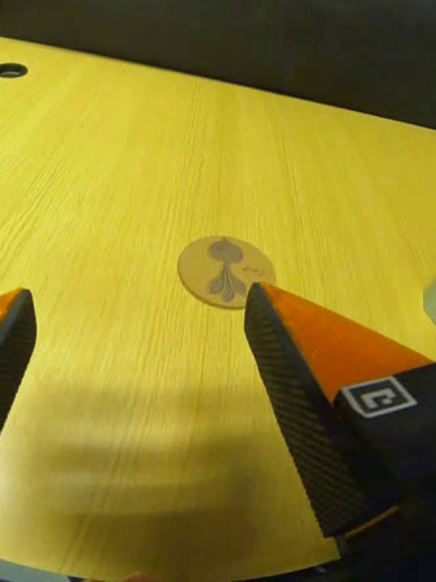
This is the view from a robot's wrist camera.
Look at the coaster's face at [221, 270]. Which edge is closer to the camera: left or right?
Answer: The left edge
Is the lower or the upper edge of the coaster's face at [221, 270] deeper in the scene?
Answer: The upper edge
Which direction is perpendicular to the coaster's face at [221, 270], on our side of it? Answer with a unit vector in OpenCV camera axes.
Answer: (0.29, -0.57, -0.77)
